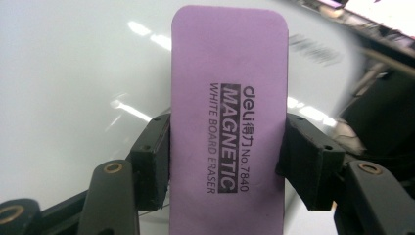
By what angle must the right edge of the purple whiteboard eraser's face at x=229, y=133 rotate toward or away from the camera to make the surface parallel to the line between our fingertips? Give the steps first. Normal (right, down, forward): [0.07, 0.07, -0.99]
Line between the fingertips: [1.00, 0.01, 0.01]
Result: turn it 4° toward the camera
